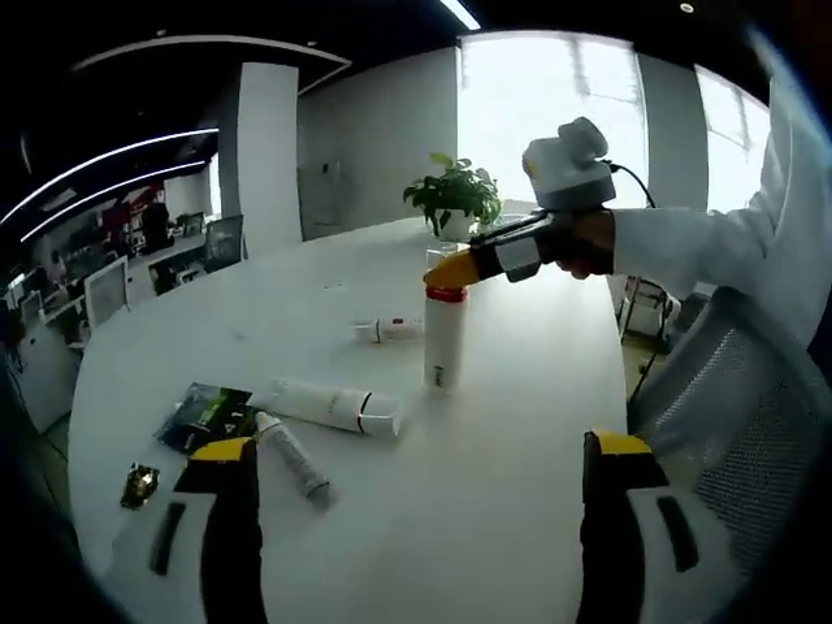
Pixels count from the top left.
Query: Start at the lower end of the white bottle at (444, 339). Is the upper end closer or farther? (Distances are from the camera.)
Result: Closer.
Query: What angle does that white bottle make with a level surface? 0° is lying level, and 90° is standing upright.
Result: 89°.
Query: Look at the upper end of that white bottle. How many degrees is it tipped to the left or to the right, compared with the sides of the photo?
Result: 4° right.
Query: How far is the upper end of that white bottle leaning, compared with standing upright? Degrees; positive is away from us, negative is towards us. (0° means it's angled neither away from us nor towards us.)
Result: 0
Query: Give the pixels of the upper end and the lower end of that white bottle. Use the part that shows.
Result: (447, 288) and (440, 390)
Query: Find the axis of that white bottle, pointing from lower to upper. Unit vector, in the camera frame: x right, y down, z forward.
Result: [0.00, -0.89, -0.45]
